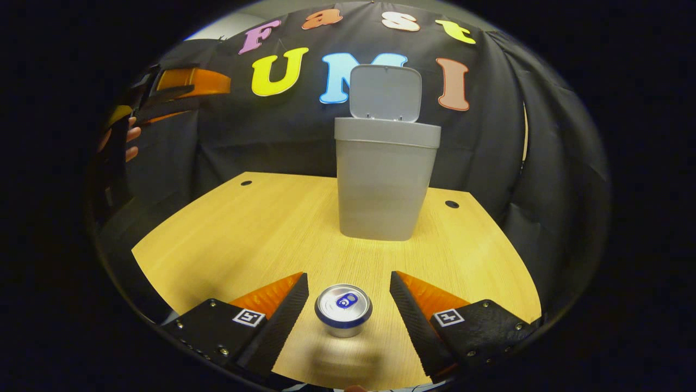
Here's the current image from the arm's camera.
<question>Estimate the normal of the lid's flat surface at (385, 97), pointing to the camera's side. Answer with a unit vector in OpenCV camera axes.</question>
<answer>(-0.15, 0.57, -0.80)</answer>
